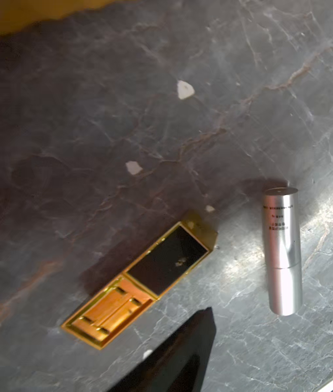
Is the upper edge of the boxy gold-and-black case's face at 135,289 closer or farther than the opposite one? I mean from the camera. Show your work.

Normal (right, down, forward): (-0.30, 0.26, -0.92)
Result: closer

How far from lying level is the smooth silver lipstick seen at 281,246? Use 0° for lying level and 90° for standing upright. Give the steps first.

Ends: lower 287,316; upper 276,184
Axis, upper to lower (right, down, forward): (0.17, 0.97, 0.18)
Up: (-0.29, 0.23, -0.93)
Result: 0 degrees

